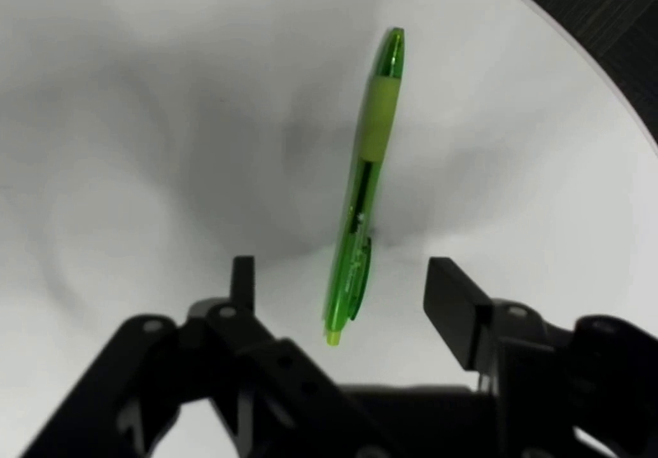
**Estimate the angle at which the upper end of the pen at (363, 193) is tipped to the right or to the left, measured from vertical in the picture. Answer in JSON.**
{"direction": "right", "degrees": 11}

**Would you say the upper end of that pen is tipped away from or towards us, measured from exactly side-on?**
towards

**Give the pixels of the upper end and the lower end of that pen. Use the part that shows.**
(395, 27) and (334, 346)

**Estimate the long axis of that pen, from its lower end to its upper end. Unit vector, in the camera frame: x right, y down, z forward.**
x=0.15, y=-0.92, z=-0.36

